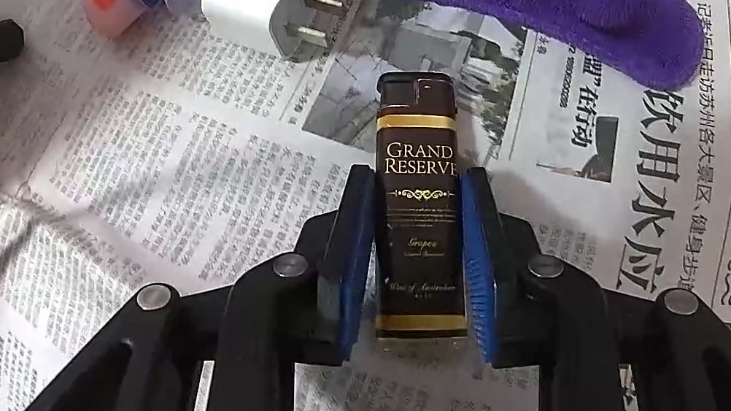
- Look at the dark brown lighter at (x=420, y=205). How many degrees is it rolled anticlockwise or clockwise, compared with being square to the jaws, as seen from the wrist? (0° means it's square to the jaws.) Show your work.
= Ends: upper (x=420, y=72); lower (x=419, y=337)
Axis, lower to upper (right, down, forward): (0.04, -0.98, 0.20)
Fingers: (0.11, -0.54, 0.84)
Result: 0 degrees.
